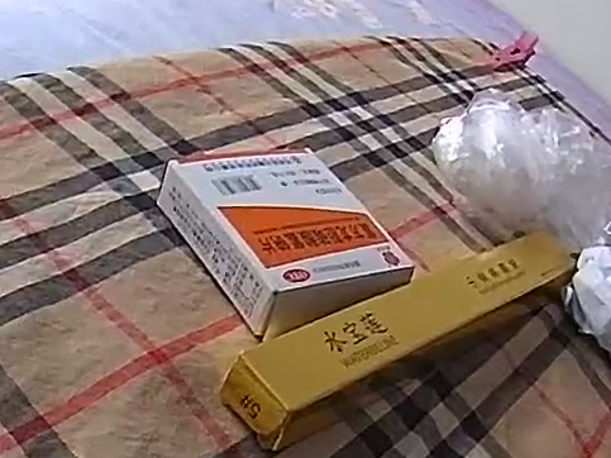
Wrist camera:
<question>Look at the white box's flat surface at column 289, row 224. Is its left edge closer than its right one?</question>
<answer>yes</answer>
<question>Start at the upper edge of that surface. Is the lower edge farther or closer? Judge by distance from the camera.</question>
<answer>closer</answer>
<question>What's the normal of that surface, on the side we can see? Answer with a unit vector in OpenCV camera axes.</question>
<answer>[0.36, -0.73, -0.58]</answer>
